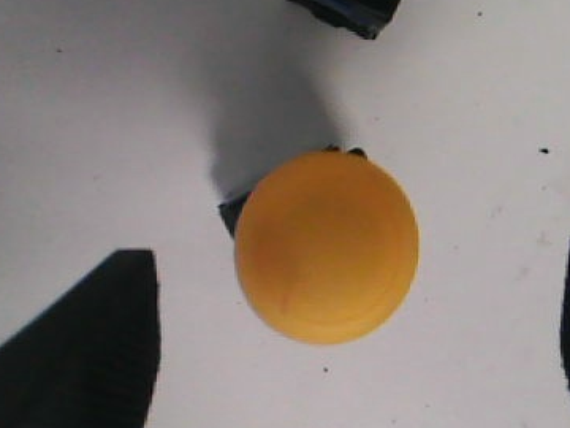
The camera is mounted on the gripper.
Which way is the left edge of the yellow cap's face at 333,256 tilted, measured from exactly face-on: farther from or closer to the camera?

Closer

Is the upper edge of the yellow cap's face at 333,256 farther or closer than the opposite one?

Closer

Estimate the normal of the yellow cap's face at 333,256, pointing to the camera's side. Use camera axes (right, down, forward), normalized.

(0.10, 0.19, -0.98)

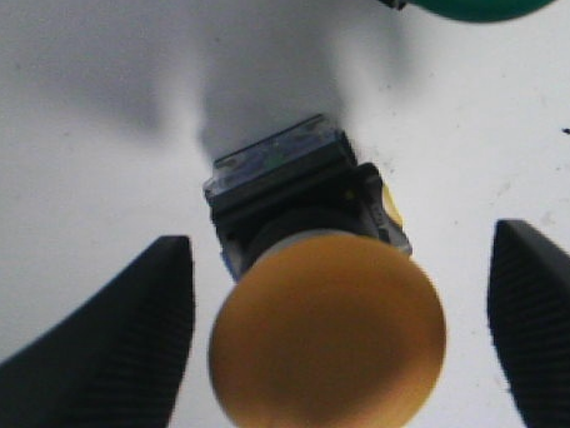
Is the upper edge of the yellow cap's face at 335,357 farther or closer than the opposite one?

Closer

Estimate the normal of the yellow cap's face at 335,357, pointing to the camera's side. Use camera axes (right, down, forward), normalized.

(0.05, 0.28, -0.96)

